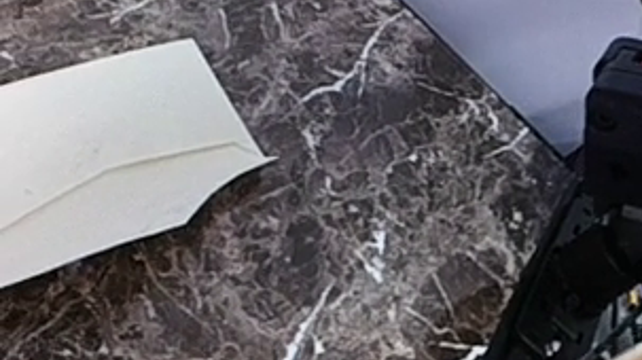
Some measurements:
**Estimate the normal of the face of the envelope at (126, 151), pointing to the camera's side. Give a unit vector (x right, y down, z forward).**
x=0.46, y=-0.56, z=-0.69

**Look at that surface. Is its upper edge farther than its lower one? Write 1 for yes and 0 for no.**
1

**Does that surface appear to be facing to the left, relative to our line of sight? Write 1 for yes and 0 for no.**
0

